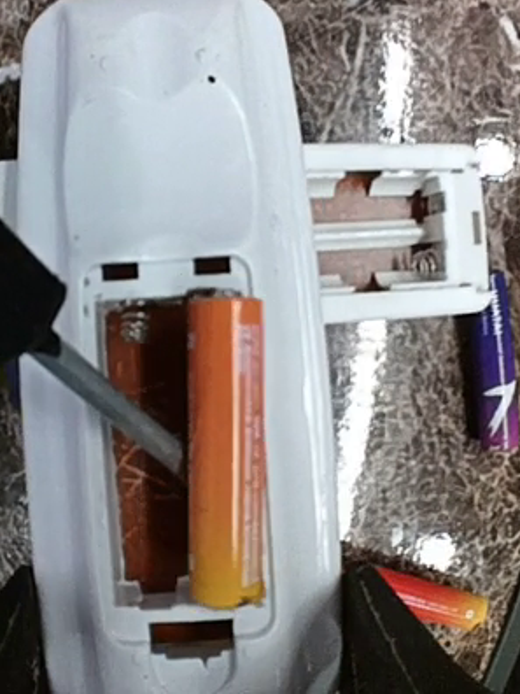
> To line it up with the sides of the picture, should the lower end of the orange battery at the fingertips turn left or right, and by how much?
0°
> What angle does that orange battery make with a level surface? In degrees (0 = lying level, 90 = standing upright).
7°
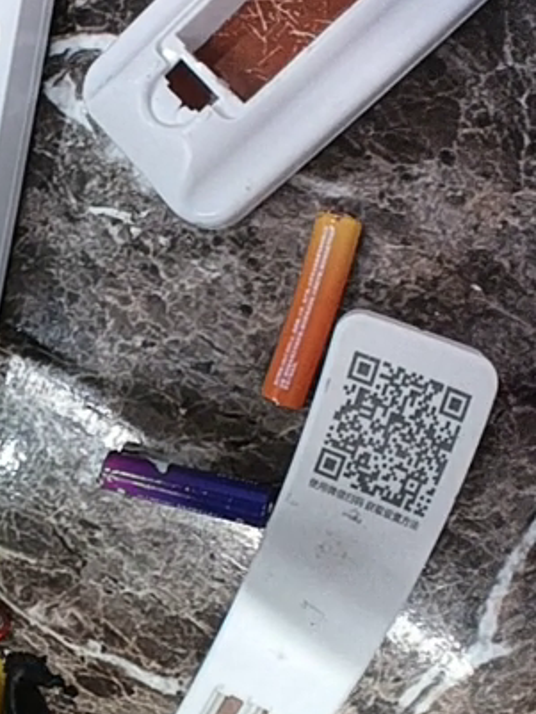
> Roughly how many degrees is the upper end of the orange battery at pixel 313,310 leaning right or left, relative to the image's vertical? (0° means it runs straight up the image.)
18° right
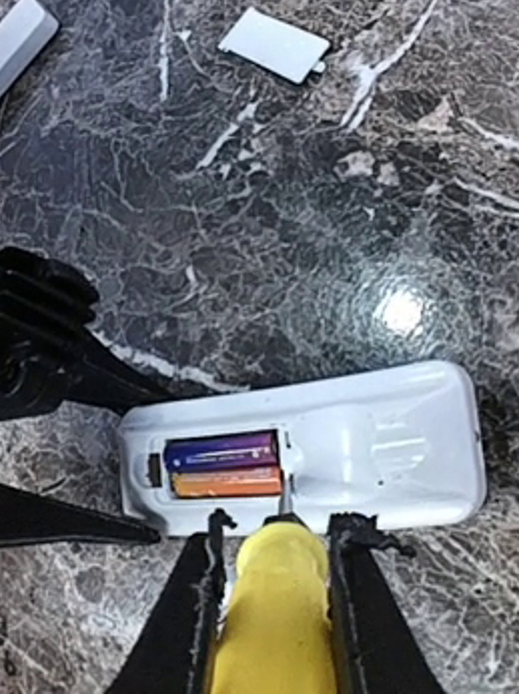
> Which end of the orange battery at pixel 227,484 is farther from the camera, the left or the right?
Left
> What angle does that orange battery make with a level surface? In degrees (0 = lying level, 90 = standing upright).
2°
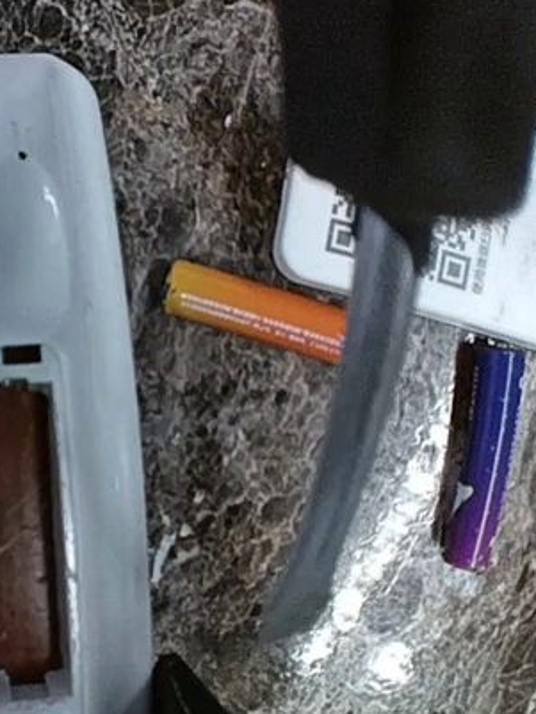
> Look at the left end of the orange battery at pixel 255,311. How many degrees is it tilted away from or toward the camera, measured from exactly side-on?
5° toward
